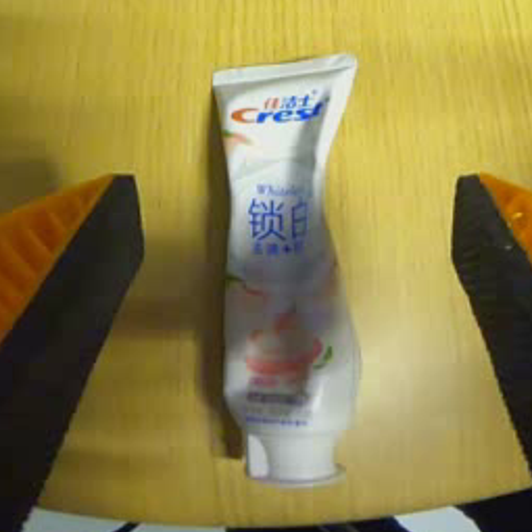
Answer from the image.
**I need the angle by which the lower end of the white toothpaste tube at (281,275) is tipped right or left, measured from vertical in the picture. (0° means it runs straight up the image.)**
Right by 3 degrees

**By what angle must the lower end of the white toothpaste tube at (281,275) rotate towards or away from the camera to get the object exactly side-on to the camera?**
Turn it away from the camera by 3 degrees

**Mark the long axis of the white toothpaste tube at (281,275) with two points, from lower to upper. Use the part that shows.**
(296,485) and (272,55)

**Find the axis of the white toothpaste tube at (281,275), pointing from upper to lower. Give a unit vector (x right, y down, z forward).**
[0.03, 1.00, -0.07]

